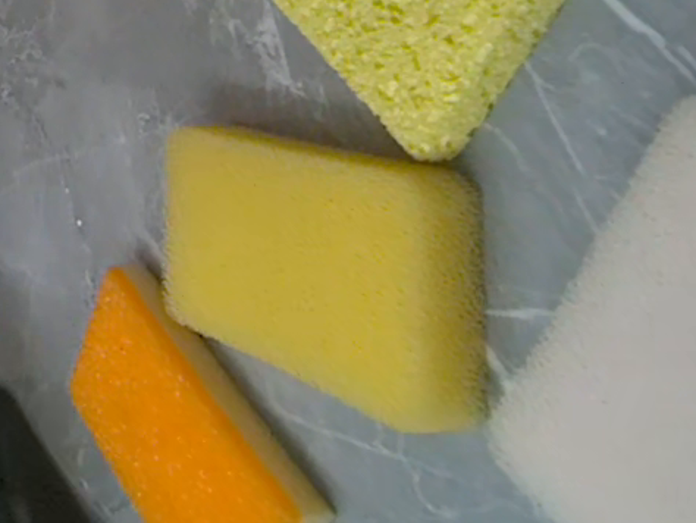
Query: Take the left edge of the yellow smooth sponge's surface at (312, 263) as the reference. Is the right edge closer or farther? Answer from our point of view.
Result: Closer.
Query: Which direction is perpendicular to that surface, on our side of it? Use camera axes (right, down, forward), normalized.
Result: x=-0.69, y=0.08, z=-0.72
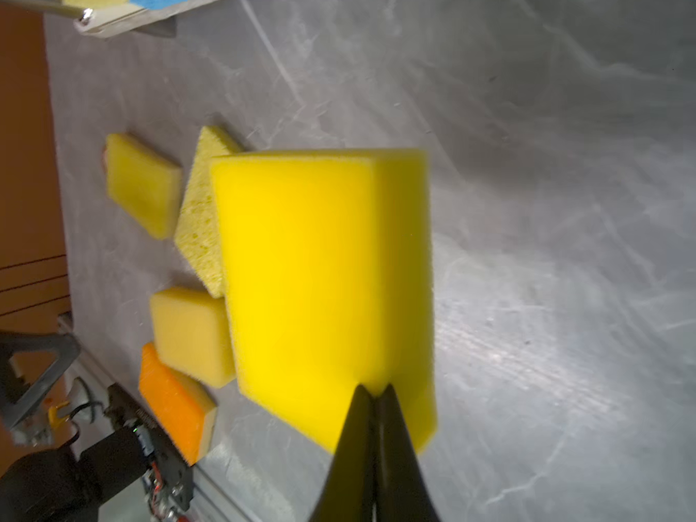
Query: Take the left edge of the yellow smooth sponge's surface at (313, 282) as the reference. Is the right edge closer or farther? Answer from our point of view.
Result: Closer.
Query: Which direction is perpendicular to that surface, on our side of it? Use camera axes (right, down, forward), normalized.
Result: x=-0.65, y=0.25, z=-0.71
